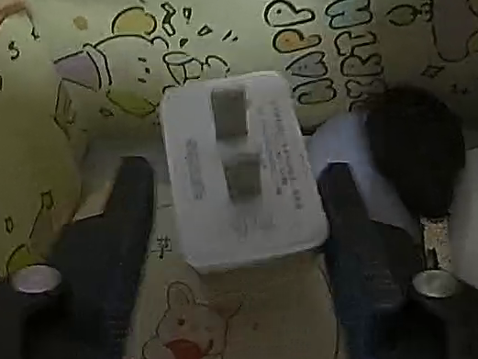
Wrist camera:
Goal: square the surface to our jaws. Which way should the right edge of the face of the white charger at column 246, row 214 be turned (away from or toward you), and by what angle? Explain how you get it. Normal (right, down, forward): (-0.05, -0.33, -0.94)
Line between the fingertips: (1.00, 0.00, 0.03)
Result: Turn it 5 degrees away from me
